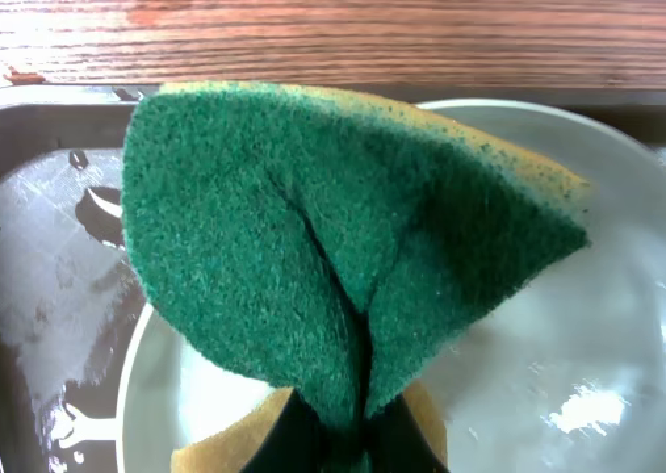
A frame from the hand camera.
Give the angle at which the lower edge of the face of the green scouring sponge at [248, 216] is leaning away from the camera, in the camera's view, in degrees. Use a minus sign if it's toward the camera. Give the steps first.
Normal (right, down, forward): [-0.16, 0.16, -0.97]
Result: 7
